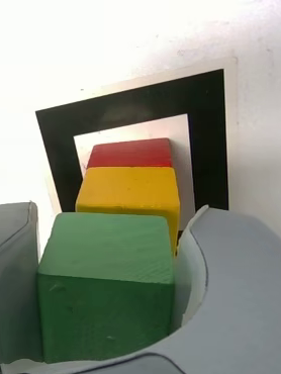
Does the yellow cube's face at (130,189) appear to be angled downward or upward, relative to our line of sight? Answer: up
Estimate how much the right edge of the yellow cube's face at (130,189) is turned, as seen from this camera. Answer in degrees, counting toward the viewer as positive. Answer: 1
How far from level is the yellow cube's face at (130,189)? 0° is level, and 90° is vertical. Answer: 85 deg
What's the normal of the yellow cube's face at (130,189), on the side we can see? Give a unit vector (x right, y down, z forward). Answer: (0.00, -0.87, -0.48)
